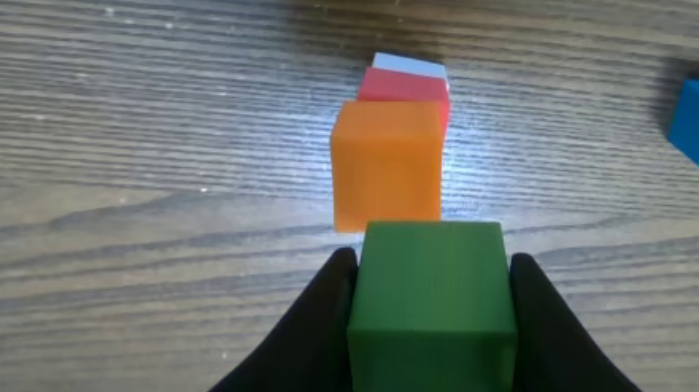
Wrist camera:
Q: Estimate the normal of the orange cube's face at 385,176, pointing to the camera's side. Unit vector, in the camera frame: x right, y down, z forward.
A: (-0.12, 0.37, -0.92)
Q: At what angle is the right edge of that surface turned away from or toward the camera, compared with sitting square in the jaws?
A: 2 deg away
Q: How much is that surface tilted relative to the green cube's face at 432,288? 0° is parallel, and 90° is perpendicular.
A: 73 deg
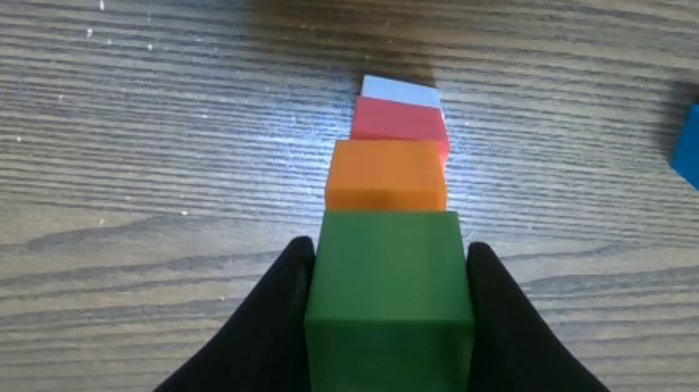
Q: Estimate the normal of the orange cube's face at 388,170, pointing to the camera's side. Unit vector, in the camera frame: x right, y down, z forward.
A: (0.02, -0.80, -0.60)
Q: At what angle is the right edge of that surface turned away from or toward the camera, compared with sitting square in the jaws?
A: 2 deg away
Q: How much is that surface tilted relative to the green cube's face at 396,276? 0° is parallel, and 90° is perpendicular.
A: 4 deg
